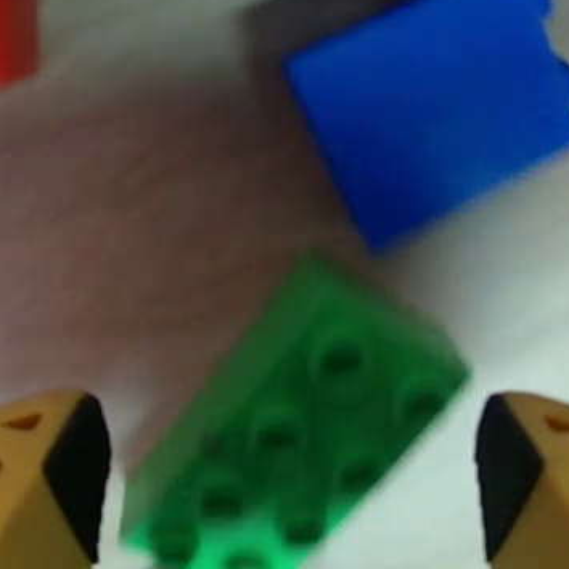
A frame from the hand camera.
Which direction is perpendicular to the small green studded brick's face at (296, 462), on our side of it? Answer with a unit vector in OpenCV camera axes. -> x=0.09, y=0.35, z=-0.93
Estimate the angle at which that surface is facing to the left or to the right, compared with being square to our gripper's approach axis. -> to the right by 5°
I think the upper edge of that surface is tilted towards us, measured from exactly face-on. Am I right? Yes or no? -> yes
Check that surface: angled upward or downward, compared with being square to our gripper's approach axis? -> upward
